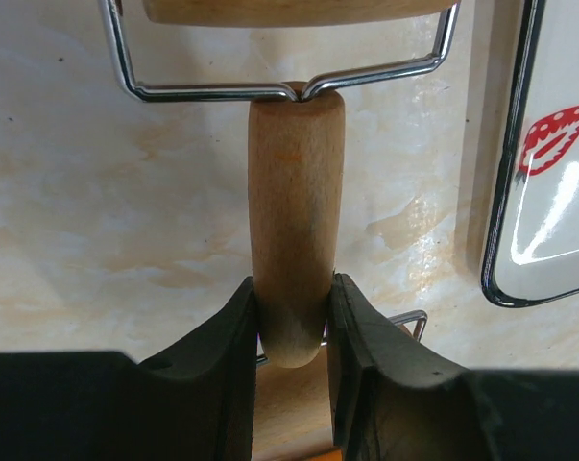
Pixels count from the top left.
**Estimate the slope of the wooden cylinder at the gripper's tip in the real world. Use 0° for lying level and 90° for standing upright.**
10 deg.

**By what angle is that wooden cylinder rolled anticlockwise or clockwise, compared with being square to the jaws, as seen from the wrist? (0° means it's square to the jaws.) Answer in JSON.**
{"direction": "clockwise", "degrees": 1}

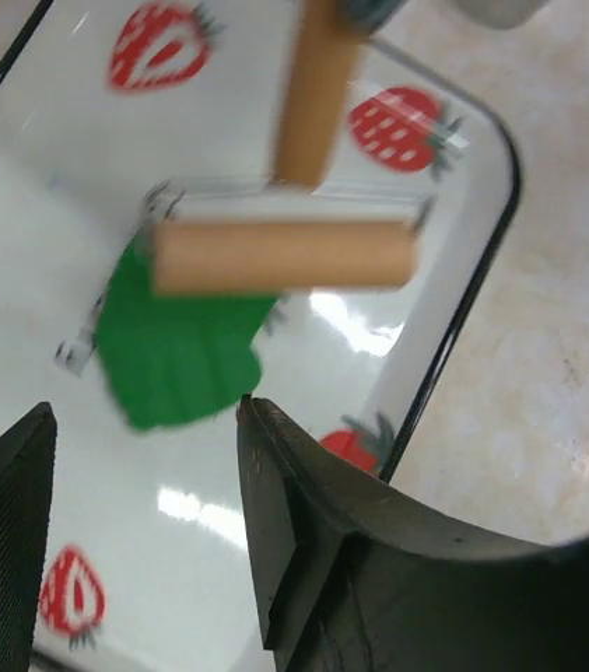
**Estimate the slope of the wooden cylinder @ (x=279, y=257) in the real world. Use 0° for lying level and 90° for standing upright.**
3 deg.

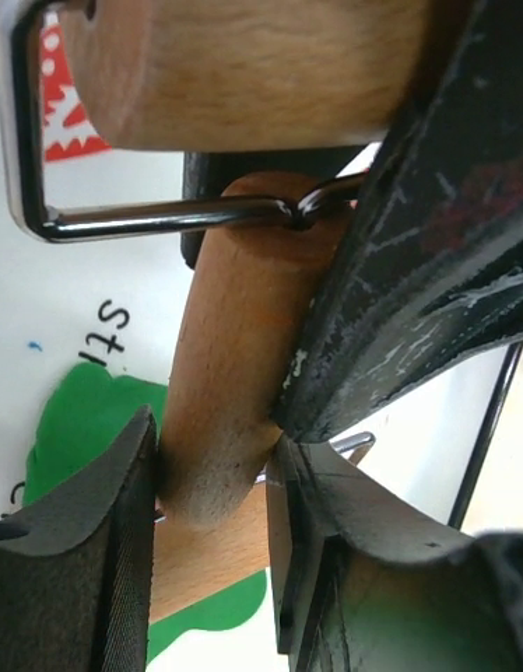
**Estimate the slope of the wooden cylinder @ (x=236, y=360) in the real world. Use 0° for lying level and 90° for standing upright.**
49 deg.

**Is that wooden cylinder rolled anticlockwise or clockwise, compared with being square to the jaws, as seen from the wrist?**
Clockwise.

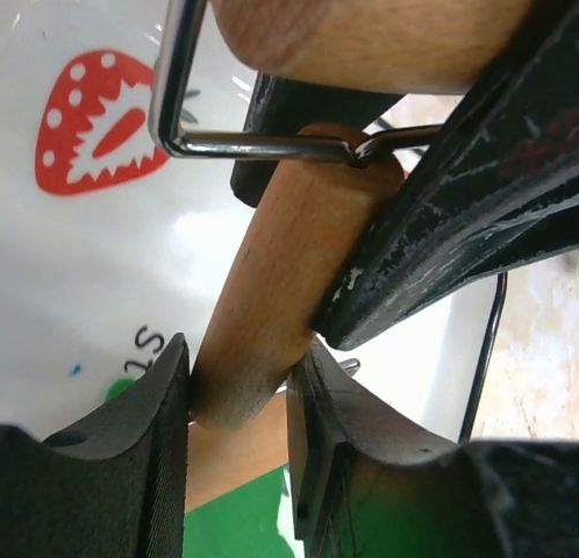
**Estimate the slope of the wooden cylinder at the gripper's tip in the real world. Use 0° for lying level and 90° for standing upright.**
50 deg.

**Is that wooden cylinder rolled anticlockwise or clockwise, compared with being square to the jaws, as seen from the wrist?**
Clockwise.

